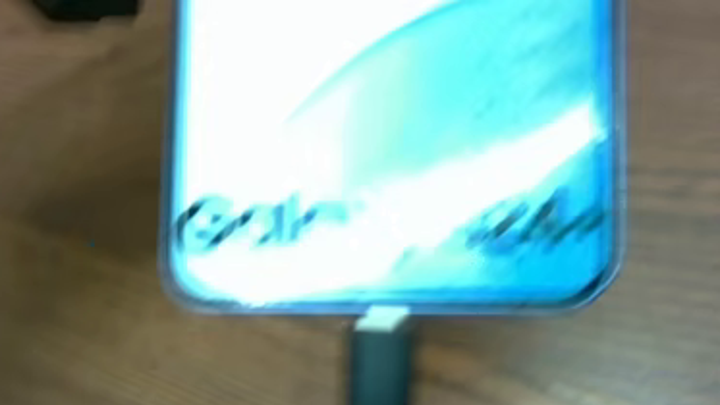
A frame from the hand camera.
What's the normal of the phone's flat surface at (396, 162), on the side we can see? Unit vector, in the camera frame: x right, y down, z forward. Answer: (-0.06, -0.24, -0.97)
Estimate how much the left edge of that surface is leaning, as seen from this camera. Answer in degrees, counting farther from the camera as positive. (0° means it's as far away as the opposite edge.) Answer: 0
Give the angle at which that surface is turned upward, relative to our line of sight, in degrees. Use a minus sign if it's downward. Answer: 17
